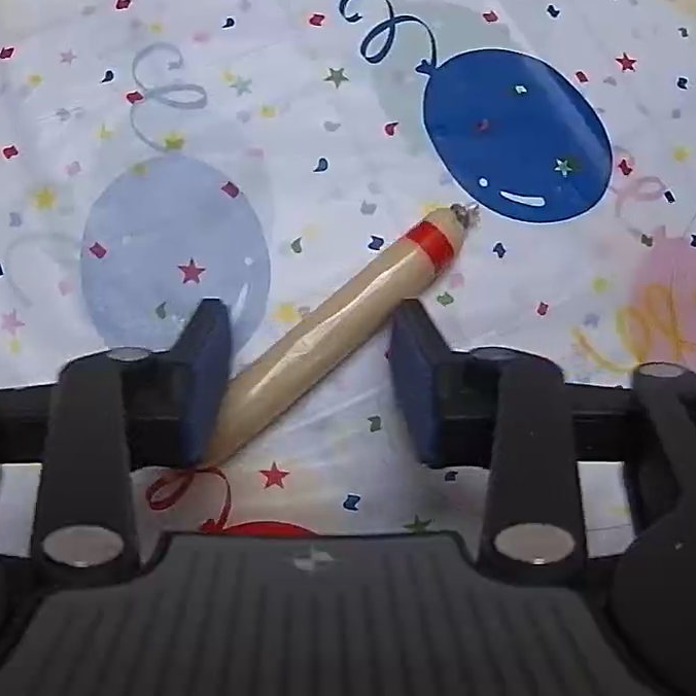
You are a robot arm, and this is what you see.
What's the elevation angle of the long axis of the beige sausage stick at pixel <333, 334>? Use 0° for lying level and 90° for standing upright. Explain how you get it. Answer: Ends: right <469, 207>; left <193, 455>
Axis, left to right (right, down, forward): [0.73, -0.67, 0.15]
Up: [0.08, -0.15, -0.99]
Result: 1 deg
